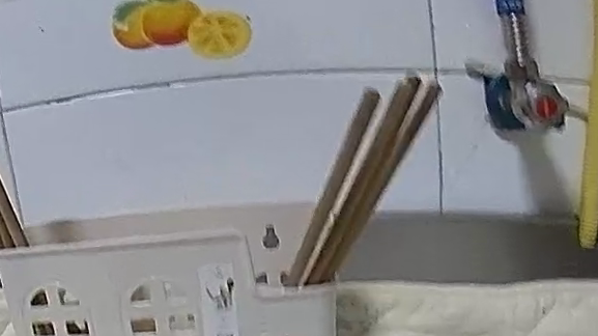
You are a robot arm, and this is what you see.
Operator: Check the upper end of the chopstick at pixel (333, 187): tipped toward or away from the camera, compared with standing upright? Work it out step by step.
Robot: Ends: upper (375, 89); lower (290, 285)
Axis, lower to upper (right, down, forward): x=0.30, y=-0.78, z=-0.54
Up: x=-0.06, y=-0.99, z=-0.15
Result: toward the camera
